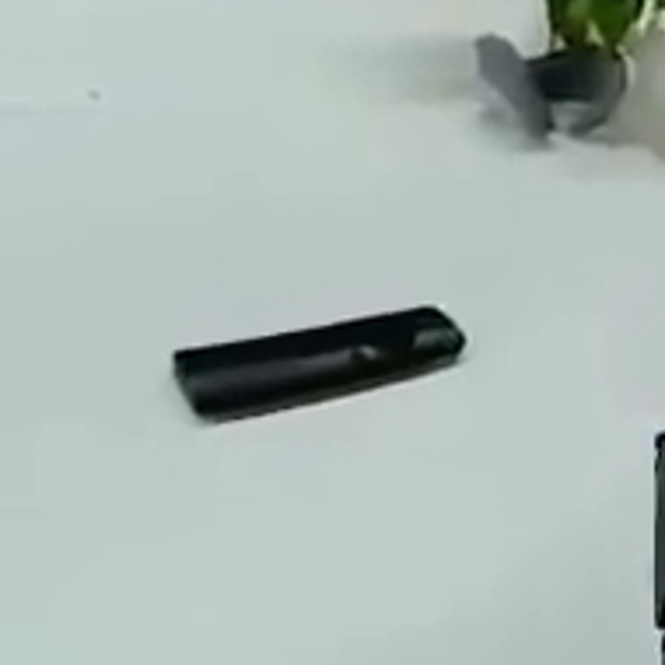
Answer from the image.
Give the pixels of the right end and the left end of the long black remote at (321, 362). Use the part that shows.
(462, 328) and (178, 389)

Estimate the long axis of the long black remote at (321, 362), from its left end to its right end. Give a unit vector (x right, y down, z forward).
(0.86, -0.17, 0.48)

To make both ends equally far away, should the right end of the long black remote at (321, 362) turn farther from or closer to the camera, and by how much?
turn it 28° closer to the camera

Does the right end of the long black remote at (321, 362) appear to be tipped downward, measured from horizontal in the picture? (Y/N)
N

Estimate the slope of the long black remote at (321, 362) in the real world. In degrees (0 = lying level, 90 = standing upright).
1°

